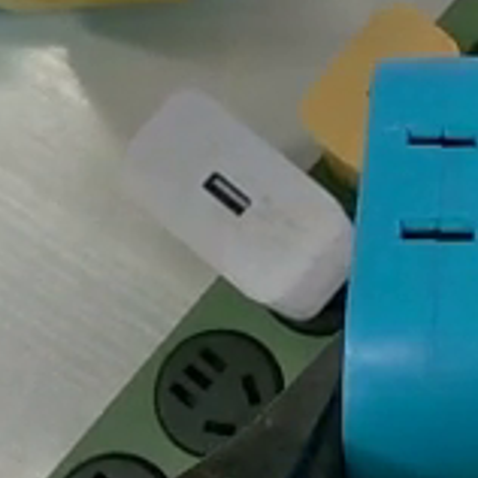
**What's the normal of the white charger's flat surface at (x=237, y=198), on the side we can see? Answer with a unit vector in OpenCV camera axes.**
(-0.23, -0.16, -0.96)

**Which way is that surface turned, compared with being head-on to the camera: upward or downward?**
up

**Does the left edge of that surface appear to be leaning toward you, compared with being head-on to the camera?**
no

